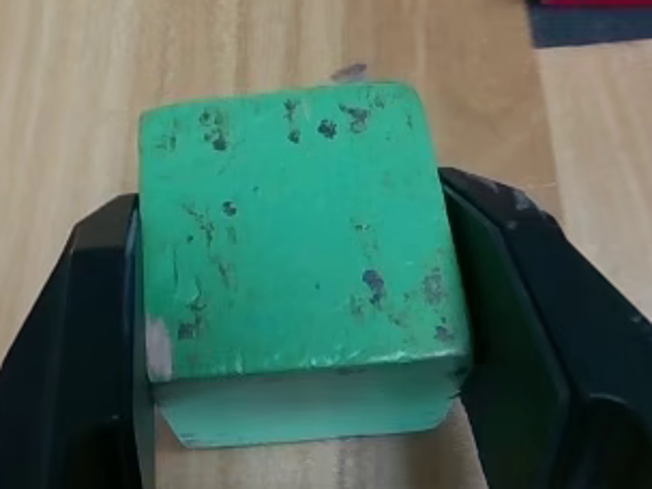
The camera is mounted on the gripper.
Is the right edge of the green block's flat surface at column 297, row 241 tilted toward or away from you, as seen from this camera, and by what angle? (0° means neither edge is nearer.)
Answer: 0°
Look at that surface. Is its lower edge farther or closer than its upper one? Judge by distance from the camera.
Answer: Closer
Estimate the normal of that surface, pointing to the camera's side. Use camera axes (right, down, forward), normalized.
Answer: [0.02, -0.41, -0.91]
